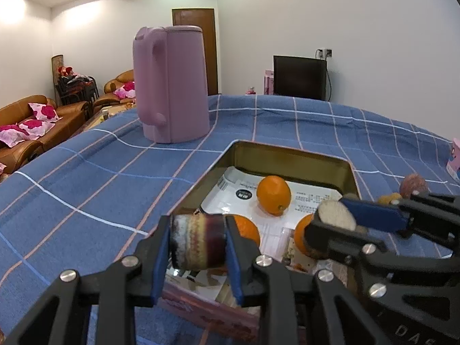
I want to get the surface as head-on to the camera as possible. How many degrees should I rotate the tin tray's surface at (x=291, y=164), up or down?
Turn it up by 29 degrees
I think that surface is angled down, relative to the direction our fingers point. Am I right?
Yes
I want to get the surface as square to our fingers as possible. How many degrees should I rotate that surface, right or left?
Turn it right by 31 degrees
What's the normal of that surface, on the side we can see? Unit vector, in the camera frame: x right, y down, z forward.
(-0.37, 0.52, -0.77)
